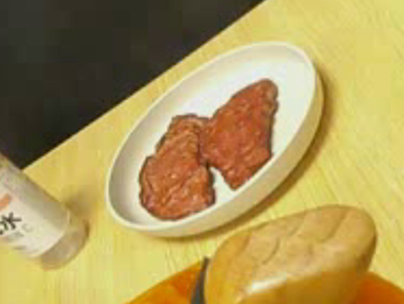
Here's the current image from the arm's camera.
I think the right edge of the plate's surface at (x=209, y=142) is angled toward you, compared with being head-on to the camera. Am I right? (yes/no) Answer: Yes.
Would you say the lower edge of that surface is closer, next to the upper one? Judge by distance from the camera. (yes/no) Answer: Yes.
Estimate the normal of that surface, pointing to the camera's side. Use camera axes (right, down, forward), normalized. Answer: [-0.61, -0.60, -0.52]
